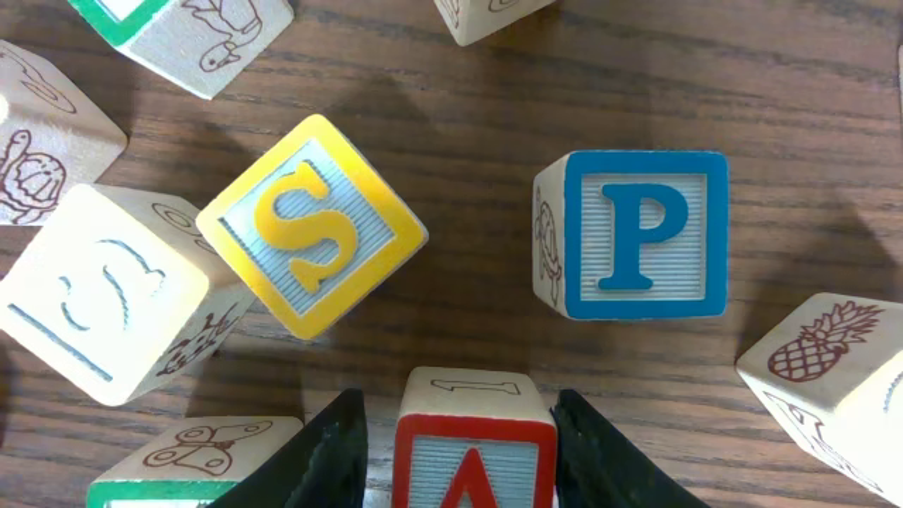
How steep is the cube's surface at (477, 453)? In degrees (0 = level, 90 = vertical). 3°
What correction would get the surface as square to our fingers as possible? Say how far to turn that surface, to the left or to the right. turn it to the right by 1°
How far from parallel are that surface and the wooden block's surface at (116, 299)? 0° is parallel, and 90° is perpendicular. 4°
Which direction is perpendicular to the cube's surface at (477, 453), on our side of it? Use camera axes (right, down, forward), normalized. x=-0.02, y=-0.01, z=-1.00
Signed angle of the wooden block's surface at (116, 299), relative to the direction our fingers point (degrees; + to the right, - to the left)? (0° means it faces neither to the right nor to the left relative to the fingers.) 0
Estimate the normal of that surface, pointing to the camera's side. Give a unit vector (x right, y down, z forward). x=-0.01, y=0.07, z=-1.00
